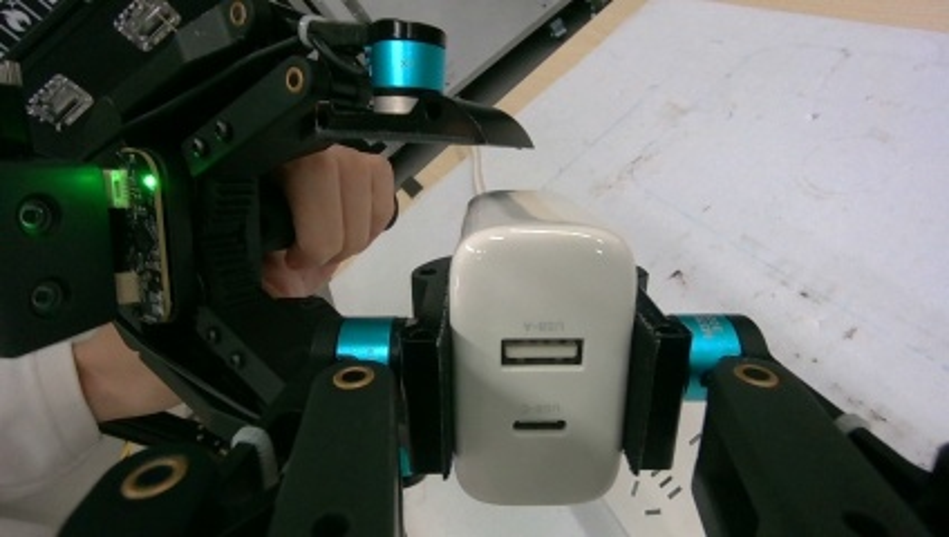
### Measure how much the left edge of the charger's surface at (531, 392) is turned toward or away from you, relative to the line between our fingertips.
0 deg

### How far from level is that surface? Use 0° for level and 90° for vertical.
60 deg

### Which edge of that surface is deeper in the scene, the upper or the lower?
lower

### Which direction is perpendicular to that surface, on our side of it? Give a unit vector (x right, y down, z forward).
[0.01, 0.24, -0.97]

